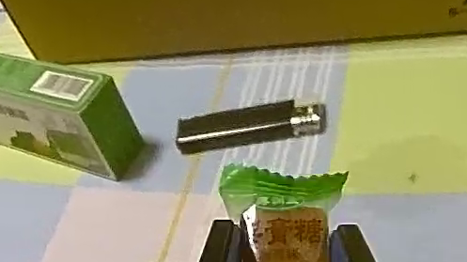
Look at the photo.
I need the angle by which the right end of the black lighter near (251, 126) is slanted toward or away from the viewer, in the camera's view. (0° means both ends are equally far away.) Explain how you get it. Ends: right (327, 113); left (175, 138)
Axis, left to right (right, down, forward): (0.96, -0.16, -0.21)
Result: 11° toward.
